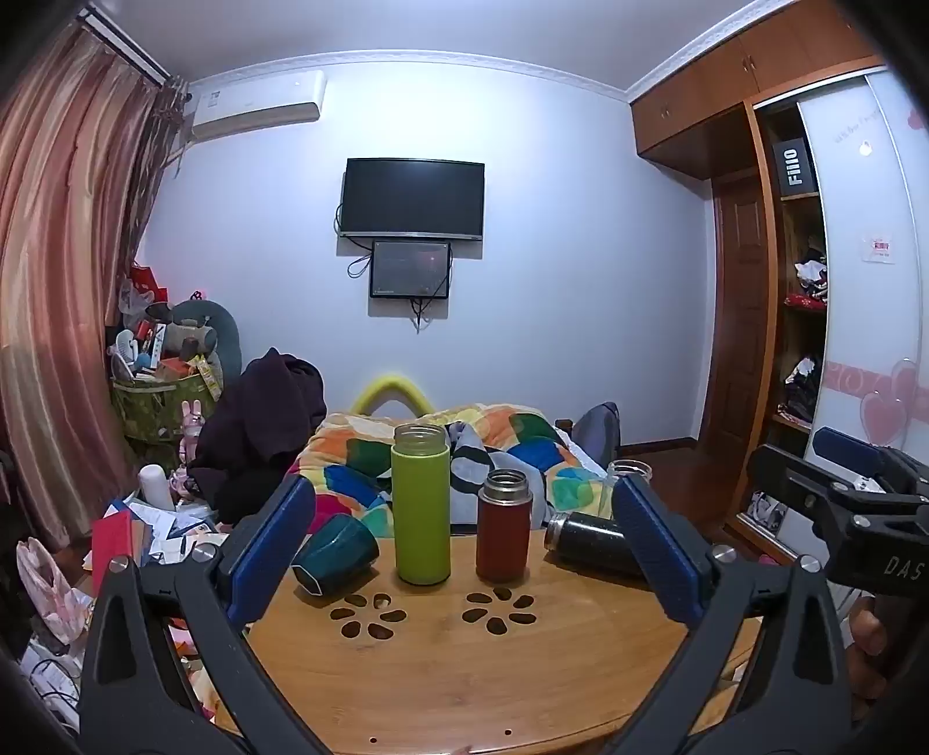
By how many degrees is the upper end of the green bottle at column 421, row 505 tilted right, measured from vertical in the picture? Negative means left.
-1
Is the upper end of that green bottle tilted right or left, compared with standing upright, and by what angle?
0 deg
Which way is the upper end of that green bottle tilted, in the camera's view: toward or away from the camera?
Toward the camera
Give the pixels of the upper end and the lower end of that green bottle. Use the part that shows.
column 419, row 424 and column 423, row 585
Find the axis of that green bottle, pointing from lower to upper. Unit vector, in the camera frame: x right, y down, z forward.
(0.02, -1.00, -0.09)
